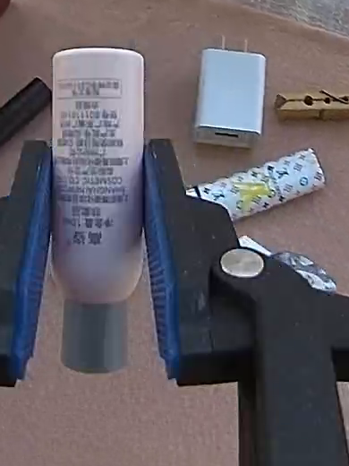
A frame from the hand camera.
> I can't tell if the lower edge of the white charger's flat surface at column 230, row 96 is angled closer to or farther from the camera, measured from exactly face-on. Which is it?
Closer.
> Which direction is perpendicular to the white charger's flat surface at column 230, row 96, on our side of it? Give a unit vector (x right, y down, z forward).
[0.06, -0.19, -0.98]
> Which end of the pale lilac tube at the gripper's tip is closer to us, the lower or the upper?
Upper.
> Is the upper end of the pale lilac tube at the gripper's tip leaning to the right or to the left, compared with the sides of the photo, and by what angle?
Left by 1 degree.
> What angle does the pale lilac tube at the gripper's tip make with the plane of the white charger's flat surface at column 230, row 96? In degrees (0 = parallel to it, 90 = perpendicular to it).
23 degrees.
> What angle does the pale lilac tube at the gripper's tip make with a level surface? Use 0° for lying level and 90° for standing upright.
26 degrees.
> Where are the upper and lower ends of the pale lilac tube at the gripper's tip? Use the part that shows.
column 93, row 47 and column 97, row 373
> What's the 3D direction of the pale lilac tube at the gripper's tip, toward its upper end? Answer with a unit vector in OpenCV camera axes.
[-0.01, -0.98, -0.21]
